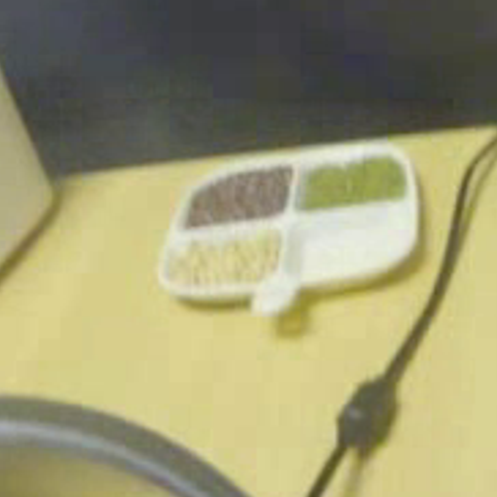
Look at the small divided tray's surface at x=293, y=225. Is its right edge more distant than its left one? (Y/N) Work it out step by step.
Normal (right, down, forward): x=-0.24, y=-0.79, z=-0.56
Result: N
